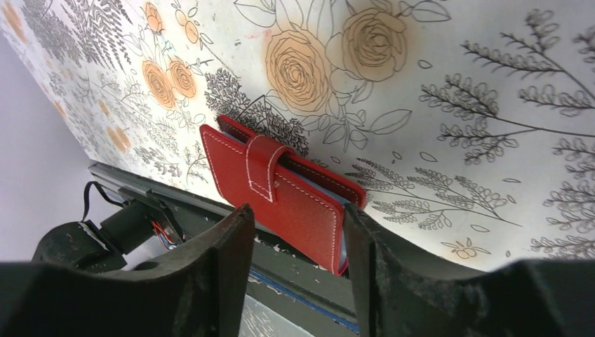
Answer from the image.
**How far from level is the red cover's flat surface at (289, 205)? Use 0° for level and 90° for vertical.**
1°

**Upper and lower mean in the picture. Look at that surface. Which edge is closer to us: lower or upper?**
upper

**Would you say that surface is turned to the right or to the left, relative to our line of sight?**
left

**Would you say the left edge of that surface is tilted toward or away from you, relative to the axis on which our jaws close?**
away

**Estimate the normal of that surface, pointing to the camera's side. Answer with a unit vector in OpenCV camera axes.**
[-0.62, 0.52, -0.59]

